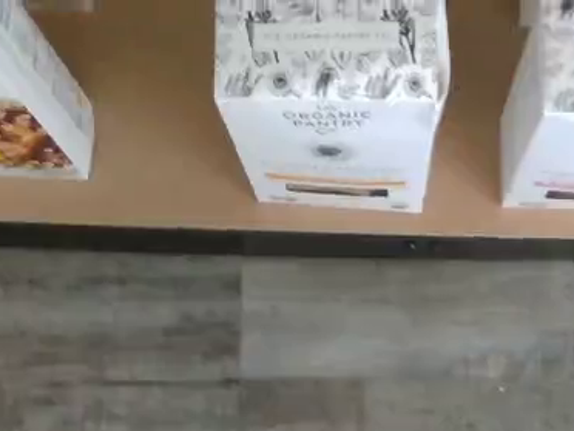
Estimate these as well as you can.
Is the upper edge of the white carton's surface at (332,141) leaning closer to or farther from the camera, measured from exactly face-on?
closer

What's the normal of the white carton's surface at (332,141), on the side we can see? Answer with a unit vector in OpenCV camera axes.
(-0.05, 0.95, -0.31)

